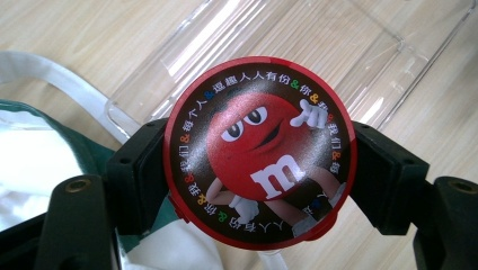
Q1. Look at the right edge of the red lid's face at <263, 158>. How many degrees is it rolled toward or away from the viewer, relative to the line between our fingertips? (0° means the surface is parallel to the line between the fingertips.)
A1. 0 degrees.

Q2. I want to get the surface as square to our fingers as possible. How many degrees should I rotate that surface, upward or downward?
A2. Turn it down by 19 degrees.

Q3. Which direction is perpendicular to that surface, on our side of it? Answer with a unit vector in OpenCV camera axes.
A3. [0.00, -0.03, -1.00]

